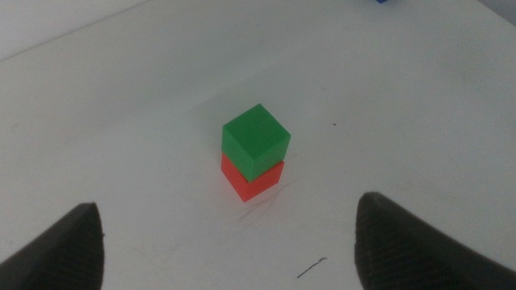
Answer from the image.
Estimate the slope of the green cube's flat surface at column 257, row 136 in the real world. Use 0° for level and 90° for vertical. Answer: 10 degrees.
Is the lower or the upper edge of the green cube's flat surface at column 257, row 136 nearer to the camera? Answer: The lower edge.
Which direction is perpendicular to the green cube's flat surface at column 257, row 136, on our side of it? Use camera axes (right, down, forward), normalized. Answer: x=0.11, y=-0.37, z=-0.92
